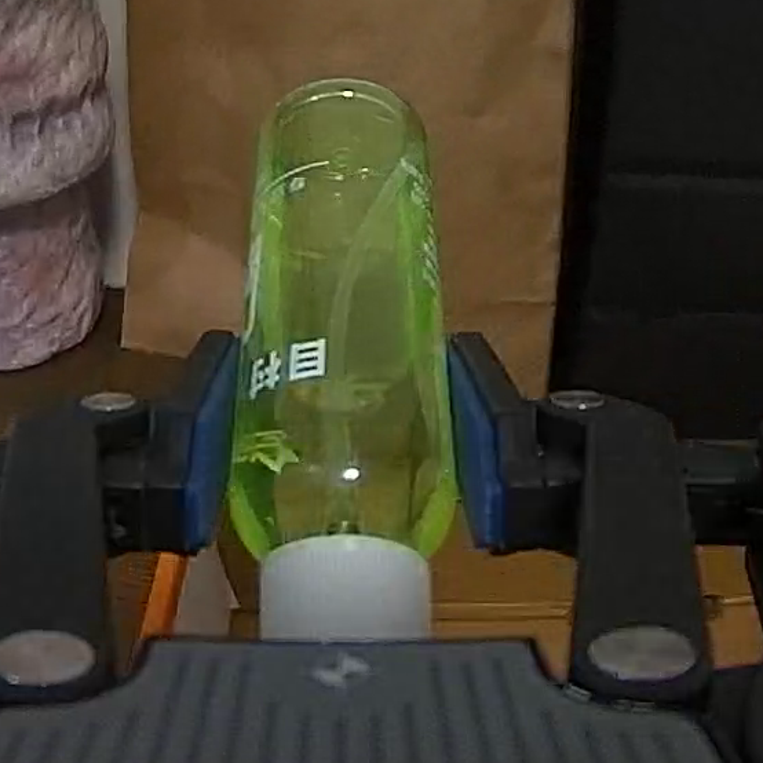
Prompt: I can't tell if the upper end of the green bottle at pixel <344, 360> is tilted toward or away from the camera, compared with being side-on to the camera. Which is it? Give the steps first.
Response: Ends: upper <345, 79>; lower <344, 640>
Axis, lower to upper (right, down, forward): x=-0.02, y=-0.82, z=0.57
Result: away

